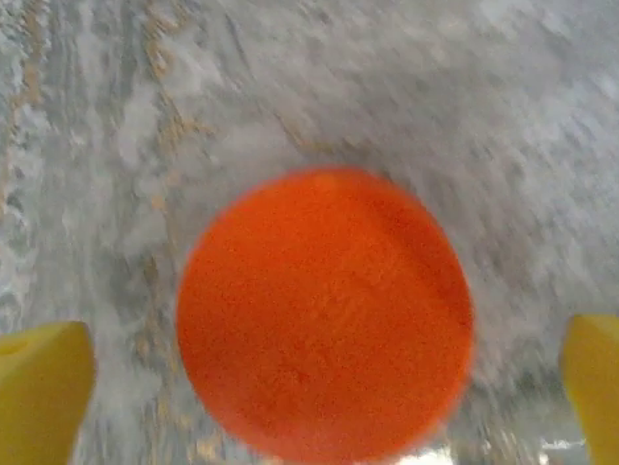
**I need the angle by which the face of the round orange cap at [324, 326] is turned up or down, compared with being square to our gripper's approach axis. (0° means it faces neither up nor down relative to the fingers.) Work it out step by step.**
Normal (right, down, forward): (-0.13, 0.18, -0.97)
Fingers: (0.02, -0.57, 0.82)
Result: 24° up

